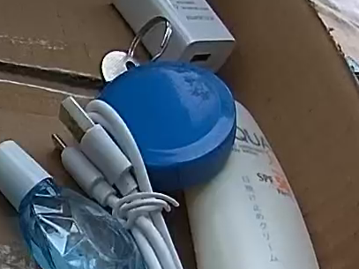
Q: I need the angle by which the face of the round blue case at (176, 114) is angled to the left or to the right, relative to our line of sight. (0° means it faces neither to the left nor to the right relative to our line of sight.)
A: right by 5°
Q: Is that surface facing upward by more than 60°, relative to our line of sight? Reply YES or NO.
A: NO
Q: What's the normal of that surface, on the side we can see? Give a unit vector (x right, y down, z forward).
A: (0.07, -0.65, -0.76)
